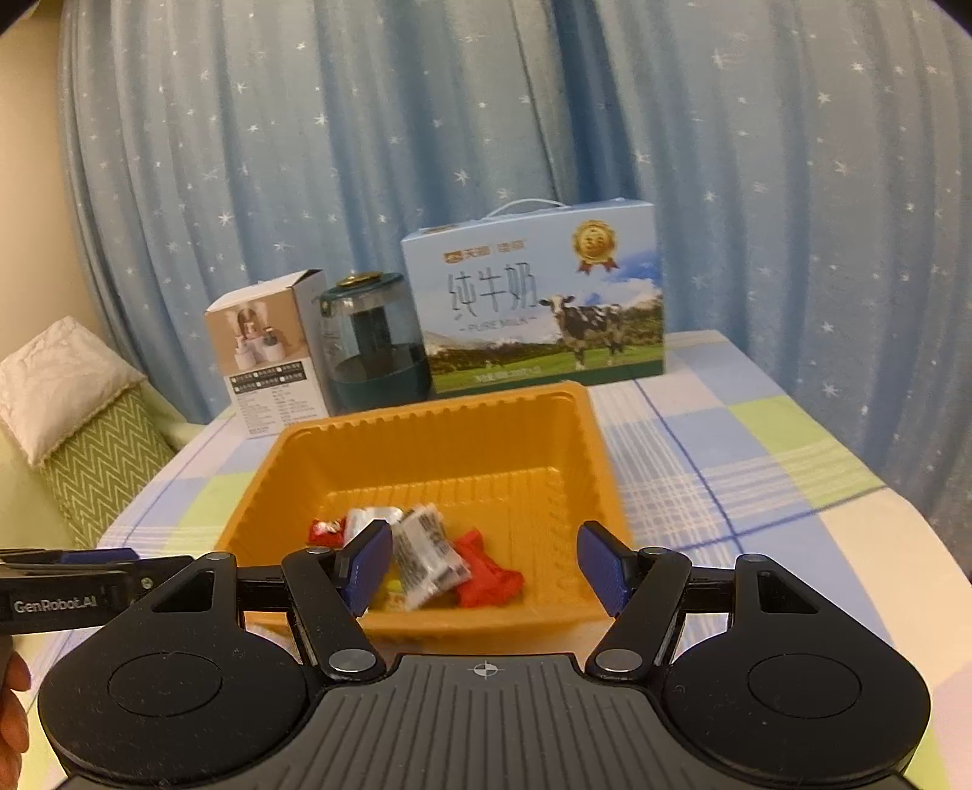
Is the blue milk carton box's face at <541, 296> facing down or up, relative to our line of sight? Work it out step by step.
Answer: Normal (right, down, forward): (-0.02, 0.41, -0.91)
Result: Down
